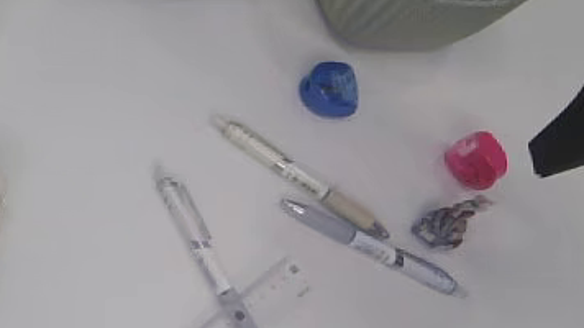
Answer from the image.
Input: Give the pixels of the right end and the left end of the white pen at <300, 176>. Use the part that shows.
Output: <389, 237> and <213, 117>
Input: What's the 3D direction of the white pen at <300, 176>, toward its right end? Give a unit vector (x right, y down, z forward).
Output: [0.81, 0.56, 0.15]
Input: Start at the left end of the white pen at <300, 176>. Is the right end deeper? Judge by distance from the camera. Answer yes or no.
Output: yes
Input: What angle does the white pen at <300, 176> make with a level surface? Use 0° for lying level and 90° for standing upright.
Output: 1°
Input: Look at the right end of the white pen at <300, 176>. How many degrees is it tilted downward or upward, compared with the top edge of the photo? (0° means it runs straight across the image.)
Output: 34° downward
